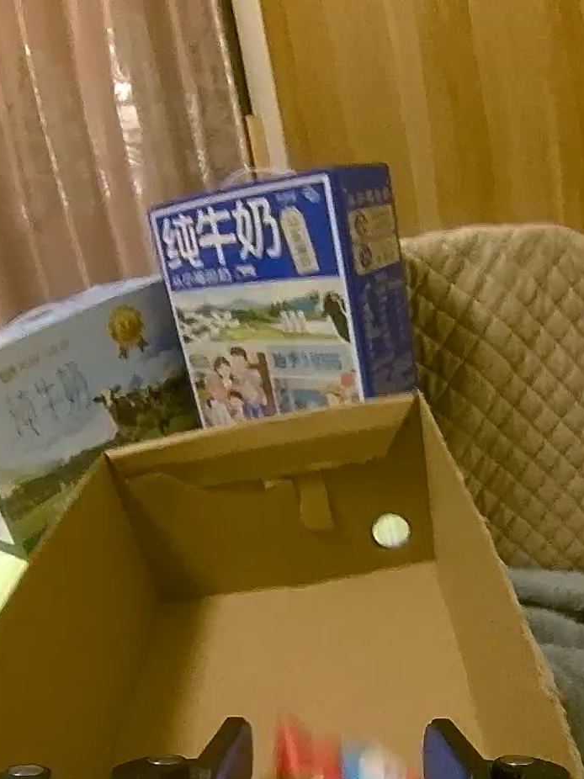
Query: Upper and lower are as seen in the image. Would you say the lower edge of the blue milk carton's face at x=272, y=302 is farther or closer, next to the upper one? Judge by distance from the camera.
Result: Farther.
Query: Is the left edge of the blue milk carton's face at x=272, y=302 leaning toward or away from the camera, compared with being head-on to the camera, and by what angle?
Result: Away by 38°.
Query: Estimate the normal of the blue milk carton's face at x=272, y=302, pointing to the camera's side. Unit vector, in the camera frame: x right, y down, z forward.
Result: x=-0.57, y=0.36, z=-0.74
